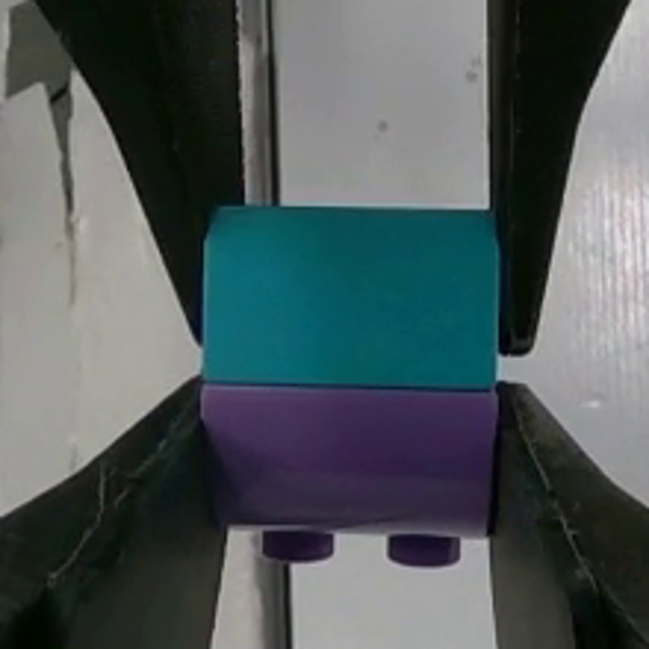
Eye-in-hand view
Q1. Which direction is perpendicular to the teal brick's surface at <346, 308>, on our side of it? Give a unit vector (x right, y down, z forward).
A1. x=-0.11, y=0.02, z=-0.99

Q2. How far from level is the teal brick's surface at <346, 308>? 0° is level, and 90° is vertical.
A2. 26°.

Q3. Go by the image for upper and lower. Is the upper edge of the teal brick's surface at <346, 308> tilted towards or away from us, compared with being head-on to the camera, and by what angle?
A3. 0°.

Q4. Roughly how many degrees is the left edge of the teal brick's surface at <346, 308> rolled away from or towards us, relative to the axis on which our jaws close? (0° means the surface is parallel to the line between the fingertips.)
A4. Away by 2°.

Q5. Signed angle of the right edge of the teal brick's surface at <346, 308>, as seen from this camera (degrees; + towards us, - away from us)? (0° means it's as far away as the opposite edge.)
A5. 5

